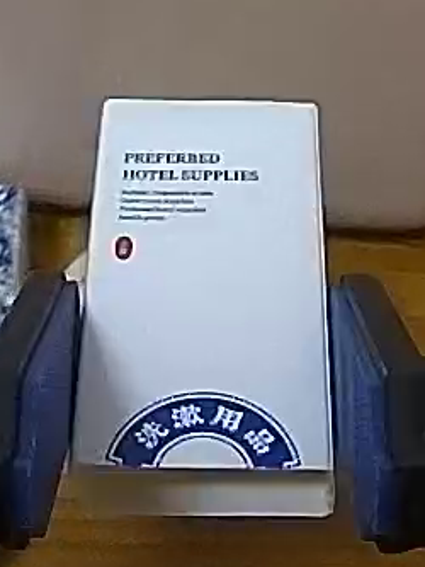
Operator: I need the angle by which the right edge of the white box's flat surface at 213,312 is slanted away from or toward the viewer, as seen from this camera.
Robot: away from the viewer by 1 degree
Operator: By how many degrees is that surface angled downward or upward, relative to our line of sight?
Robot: upward by 30 degrees
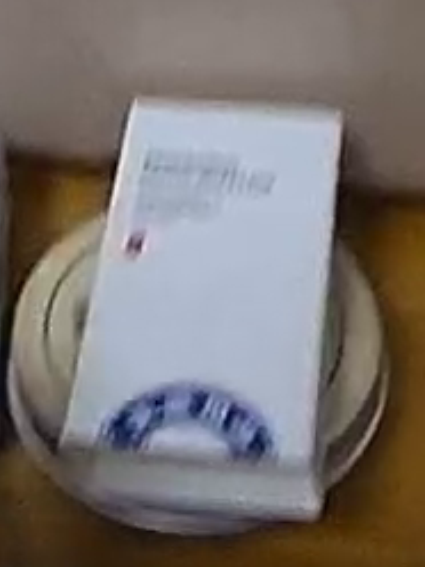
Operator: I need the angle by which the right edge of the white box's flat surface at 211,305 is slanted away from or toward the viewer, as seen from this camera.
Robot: 0 degrees
